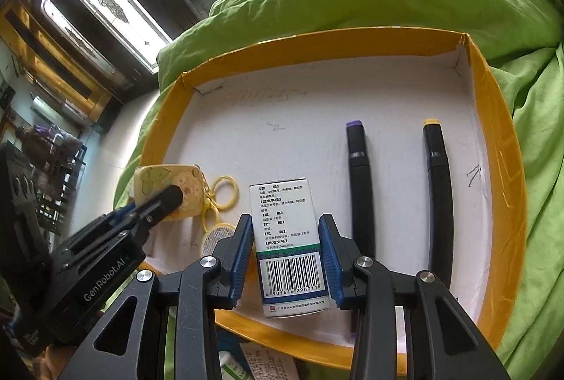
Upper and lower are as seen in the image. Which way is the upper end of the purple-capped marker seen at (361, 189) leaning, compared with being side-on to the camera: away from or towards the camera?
away
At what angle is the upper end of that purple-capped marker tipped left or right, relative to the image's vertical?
left by 4°
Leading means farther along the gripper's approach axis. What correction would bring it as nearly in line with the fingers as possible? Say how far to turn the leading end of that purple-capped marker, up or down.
turn it down by 54°
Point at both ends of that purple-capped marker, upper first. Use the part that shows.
(353, 120) and (363, 259)
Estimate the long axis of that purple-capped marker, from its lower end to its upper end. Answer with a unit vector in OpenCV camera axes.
[0.04, -0.96, 0.27]
